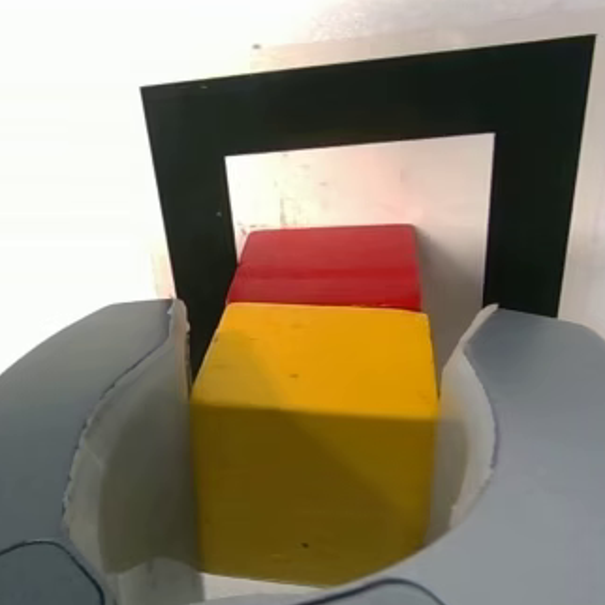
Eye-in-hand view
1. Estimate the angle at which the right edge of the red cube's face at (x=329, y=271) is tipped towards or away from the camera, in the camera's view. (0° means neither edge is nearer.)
4° towards.
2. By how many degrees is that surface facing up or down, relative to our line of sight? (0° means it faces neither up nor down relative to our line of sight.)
66° up.
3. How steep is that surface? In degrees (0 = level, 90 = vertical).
89°.
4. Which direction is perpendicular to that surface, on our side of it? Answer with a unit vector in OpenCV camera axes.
(-0.04, -0.89, -0.45)
